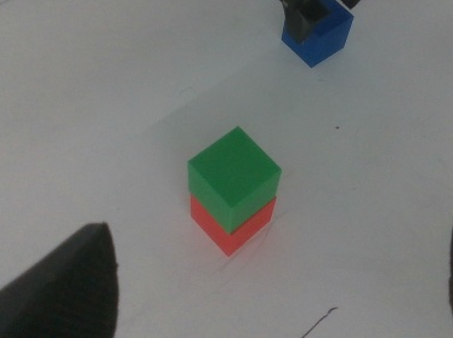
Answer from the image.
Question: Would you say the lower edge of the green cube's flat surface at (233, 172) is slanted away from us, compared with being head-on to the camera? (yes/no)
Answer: no

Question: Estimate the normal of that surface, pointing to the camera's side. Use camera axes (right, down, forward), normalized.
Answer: (0.03, -0.37, -0.93)

